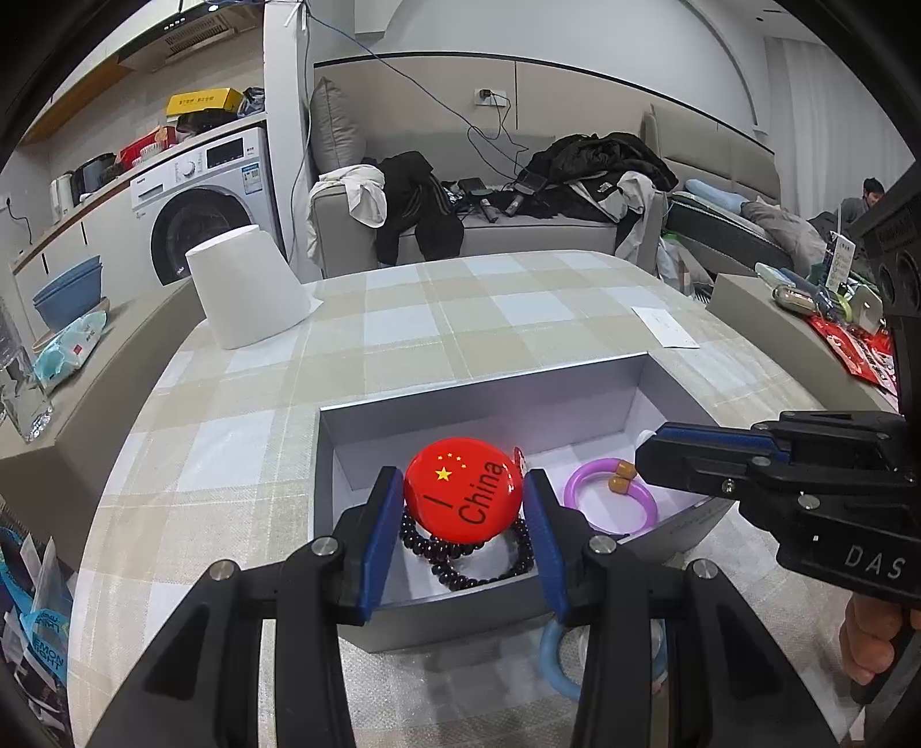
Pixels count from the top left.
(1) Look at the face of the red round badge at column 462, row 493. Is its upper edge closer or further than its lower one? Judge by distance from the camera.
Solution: further
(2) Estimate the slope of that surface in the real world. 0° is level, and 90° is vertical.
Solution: 14 degrees
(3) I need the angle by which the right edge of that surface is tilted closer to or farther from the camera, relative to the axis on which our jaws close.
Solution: 3 degrees farther
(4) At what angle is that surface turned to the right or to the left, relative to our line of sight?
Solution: 4 degrees right
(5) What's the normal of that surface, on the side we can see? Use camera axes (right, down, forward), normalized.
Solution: x=0.06, y=-0.66, z=-0.75
